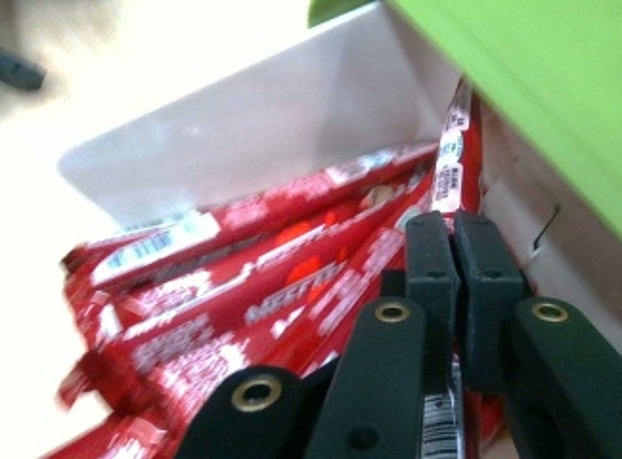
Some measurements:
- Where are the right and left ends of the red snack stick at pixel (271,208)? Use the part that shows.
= (435,145) and (63,288)
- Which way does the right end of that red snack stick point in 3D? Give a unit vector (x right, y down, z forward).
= x=0.86, y=-0.38, z=0.34
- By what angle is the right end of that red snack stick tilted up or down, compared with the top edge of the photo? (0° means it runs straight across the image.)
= 21° up
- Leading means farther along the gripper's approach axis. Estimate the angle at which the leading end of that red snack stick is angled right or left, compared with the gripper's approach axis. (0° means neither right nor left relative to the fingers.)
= 51° right
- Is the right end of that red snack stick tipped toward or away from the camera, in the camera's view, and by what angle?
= 19° away from the camera
